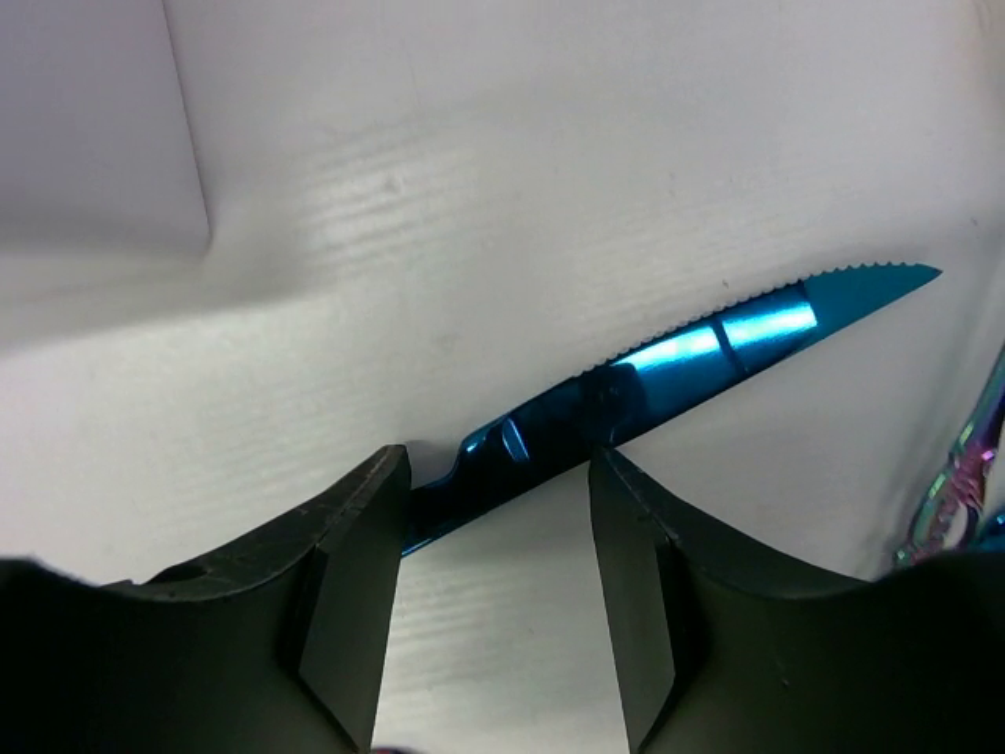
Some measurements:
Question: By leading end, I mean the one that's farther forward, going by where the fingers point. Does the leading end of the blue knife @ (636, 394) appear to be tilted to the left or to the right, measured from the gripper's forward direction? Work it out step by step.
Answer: Ends: right (924, 248); left (388, 519)
Axis, left to right (right, down, forward): [0.89, -0.46, -0.07]
Fingers: [0.00, -0.76, 0.65]
Result: right

